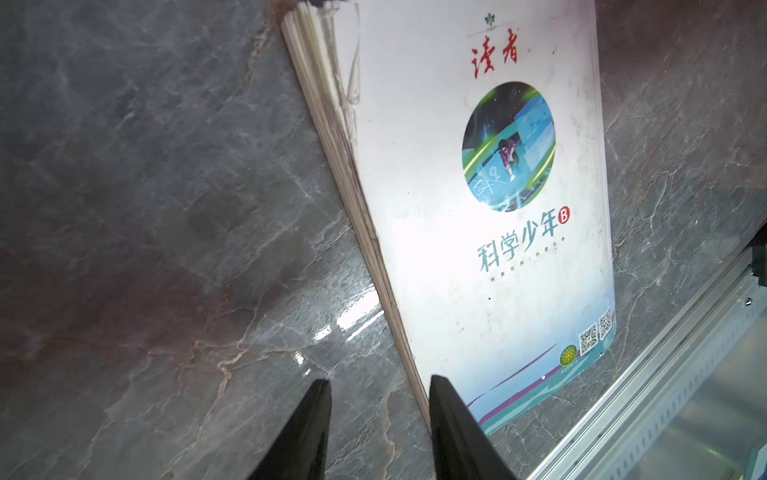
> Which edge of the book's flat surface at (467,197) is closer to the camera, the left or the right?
Left
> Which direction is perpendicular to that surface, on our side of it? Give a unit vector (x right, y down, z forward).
(0.33, 0.22, -0.92)
